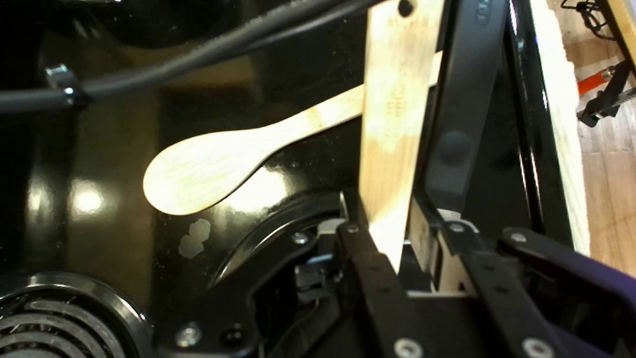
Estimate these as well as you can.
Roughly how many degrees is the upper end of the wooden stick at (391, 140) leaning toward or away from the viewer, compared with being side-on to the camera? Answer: Toward by 23°.
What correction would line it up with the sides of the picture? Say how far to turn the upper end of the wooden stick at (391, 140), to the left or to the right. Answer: Turn it left by 5°.
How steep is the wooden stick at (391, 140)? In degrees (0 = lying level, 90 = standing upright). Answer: 38°.
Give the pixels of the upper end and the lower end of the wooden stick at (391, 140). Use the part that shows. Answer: (404, 0) and (379, 269)
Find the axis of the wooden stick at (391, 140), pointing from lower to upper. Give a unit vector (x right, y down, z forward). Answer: [-0.01, -0.89, -0.45]
